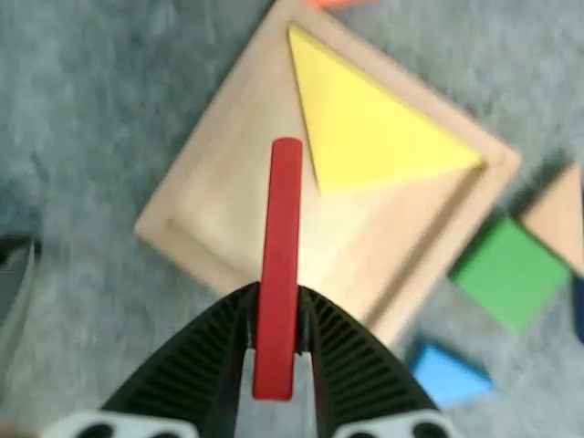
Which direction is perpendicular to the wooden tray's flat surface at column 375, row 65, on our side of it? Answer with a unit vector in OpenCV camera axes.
(-0.16, 0.14, -0.98)
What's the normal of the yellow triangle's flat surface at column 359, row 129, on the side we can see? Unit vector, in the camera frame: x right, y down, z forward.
(-0.11, 0.04, -0.99)
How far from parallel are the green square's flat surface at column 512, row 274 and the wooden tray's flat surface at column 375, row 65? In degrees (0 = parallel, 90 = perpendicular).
5°
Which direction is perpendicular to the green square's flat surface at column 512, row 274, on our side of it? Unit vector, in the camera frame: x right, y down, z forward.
(-0.12, 0.06, -0.99)
